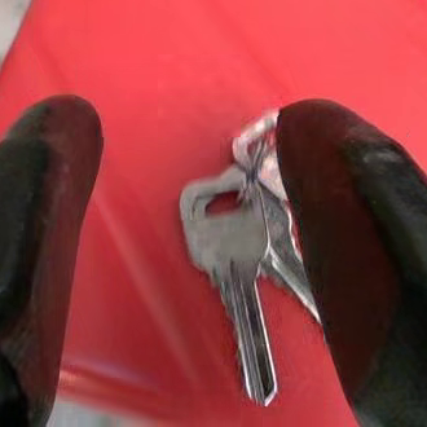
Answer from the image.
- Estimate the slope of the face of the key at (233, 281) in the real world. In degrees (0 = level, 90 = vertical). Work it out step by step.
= Normal (right, down, forward): x=-0.02, y=-0.23, z=-0.97
Up: x=-0.03, y=-0.25, z=-0.97
Result: 1 deg.
